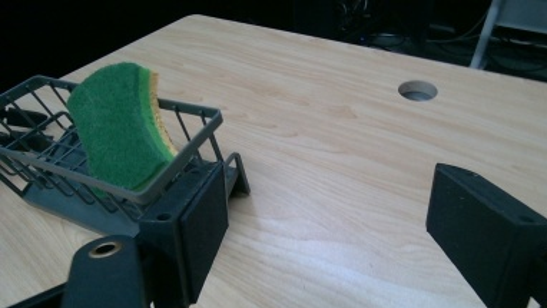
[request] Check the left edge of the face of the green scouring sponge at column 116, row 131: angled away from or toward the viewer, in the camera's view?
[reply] away
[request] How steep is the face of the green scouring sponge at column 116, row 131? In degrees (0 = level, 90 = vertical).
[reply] 45 degrees
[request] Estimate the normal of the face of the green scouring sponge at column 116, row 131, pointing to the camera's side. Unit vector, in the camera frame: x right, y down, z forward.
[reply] (-0.39, -0.04, -0.92)
